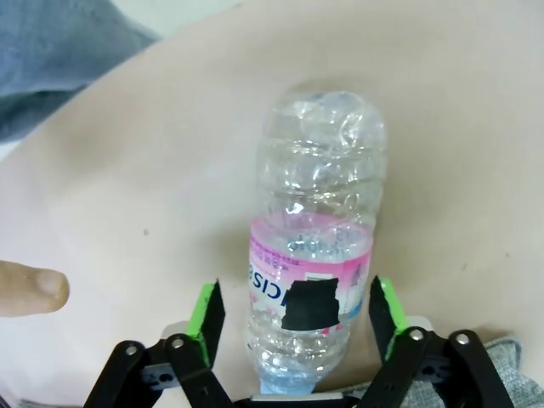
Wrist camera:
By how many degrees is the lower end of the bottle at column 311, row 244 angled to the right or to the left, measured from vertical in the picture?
7° to the left
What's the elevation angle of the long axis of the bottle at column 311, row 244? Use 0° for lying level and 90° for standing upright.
4°
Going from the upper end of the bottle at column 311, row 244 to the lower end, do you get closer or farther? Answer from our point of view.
Farther
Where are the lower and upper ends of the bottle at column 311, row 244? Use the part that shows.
column 288, row 397 and column 326, row 89
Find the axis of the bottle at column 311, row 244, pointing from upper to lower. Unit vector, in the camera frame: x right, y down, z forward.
[-0.08, 0.97, 0.22]
